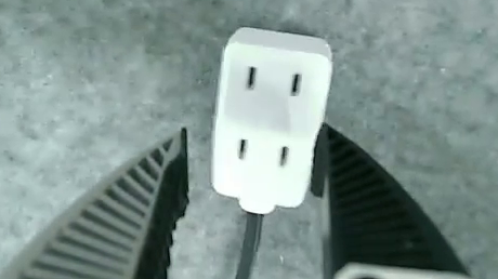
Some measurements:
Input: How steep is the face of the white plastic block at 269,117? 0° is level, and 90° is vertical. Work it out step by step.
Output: Normal (right, down, forward): [-0.15, 0.41, -0.90]
Up: [-0.13, 0.49, -0.86]
Result: 5°.
